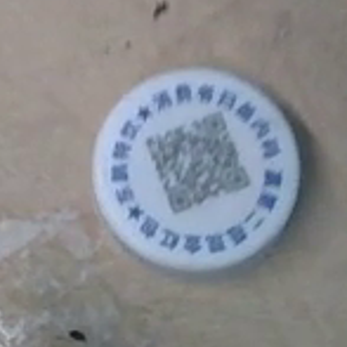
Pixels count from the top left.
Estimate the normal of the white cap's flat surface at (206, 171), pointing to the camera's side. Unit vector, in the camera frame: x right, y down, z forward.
x=0.03, y=-0.20, z=-0.98

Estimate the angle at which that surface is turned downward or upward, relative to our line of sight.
upward by 11°

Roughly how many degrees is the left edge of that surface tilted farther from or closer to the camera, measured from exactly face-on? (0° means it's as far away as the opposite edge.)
closer to the camera by 4°

